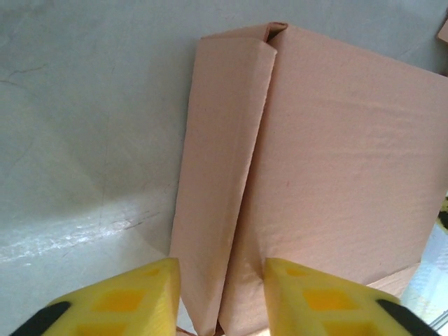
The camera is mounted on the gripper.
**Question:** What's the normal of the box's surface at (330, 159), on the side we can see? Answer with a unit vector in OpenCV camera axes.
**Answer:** [0.52, 0.31, -0.80]

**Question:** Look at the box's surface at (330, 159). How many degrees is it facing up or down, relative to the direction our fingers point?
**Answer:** 4 degrees up

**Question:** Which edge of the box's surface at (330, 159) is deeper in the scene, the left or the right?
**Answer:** the right edge

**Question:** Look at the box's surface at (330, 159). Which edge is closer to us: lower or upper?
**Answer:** the upper edge

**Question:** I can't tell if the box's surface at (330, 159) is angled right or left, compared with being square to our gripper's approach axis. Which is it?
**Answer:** right

